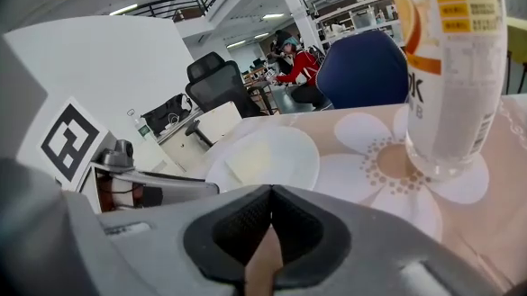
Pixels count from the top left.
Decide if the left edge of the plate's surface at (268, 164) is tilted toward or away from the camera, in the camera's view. Away from the camera.
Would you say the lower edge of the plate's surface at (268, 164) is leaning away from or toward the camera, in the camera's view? Toward the camera.
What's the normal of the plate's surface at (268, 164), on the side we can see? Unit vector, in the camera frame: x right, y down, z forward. (-0.46, -0.69, -0.56)
